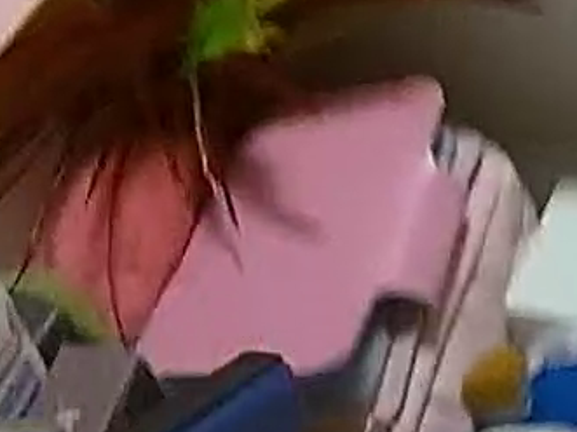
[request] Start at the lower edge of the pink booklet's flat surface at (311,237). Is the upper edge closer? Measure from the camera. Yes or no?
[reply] no
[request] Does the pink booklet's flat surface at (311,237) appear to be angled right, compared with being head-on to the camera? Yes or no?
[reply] no
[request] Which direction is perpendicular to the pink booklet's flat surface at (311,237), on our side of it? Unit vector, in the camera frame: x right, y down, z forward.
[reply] x=-0.42, y=-0.67, z=-0.61
